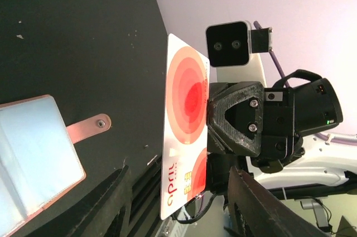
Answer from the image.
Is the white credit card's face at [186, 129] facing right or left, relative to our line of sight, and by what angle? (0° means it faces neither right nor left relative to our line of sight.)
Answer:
Right by 64 degrees
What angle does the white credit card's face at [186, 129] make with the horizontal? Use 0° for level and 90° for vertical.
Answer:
18 degrees
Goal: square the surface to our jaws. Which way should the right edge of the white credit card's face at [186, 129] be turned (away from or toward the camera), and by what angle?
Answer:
Turn it toward the camera by 62 degrees
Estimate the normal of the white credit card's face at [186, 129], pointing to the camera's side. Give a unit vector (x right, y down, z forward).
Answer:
(0.88, 0.06, -0.48)
